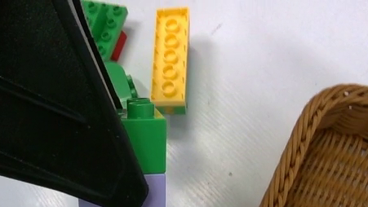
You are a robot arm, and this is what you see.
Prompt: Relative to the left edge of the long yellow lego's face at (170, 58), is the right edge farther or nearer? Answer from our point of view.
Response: Nearer

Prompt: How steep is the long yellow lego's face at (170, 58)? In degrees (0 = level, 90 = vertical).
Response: 3°

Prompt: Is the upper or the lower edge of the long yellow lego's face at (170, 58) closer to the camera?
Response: Lower

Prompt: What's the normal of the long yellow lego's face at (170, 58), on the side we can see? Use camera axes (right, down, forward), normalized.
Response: (-0.12, -0.43, -0.90)

